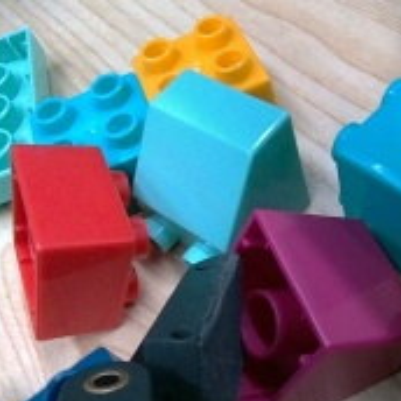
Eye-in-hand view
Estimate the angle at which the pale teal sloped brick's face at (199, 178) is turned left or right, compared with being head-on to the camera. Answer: left by 42 deg
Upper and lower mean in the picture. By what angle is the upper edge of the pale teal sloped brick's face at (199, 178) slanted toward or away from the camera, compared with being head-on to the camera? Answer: toward by 4 deg
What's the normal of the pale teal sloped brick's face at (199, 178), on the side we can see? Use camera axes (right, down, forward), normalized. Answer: [-0.66, 0.09, -0.74]
